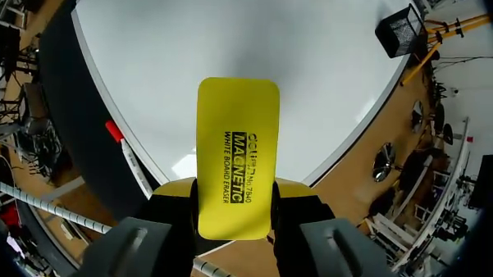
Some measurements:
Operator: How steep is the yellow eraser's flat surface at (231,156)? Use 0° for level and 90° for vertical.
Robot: 11 degrees
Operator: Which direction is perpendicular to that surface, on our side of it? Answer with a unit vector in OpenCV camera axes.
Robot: (0.14, 0.00, -0.99)
